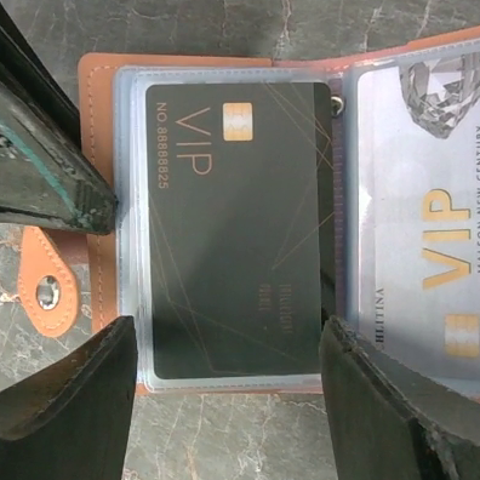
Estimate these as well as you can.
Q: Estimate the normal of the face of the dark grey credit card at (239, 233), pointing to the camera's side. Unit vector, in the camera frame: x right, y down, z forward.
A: (-0.05, -0.05, -1.00)
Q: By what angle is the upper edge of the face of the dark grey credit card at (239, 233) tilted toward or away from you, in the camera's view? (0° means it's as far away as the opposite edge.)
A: 4° away.
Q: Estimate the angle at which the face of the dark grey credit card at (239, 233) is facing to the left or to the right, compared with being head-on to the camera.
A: 3° left.
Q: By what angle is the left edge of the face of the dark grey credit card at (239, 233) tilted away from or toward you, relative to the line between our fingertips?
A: 3° away.
